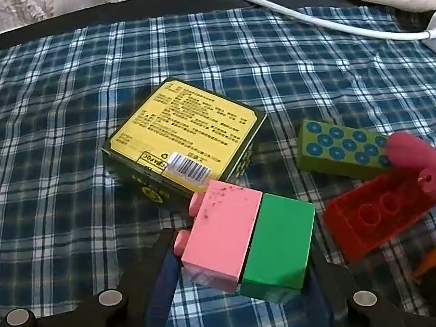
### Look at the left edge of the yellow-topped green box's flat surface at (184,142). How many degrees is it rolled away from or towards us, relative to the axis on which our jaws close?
4° towards

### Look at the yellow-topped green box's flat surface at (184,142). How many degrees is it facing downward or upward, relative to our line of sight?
39° up

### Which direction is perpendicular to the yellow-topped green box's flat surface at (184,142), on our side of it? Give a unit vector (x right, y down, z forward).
(0.04, -0.57, -0.82)

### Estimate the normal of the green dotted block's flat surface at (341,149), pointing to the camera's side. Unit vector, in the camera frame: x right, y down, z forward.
(0.01, -0.57, -0.82)

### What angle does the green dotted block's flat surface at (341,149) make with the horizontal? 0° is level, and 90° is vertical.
1°

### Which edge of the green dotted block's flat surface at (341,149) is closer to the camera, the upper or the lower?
lower

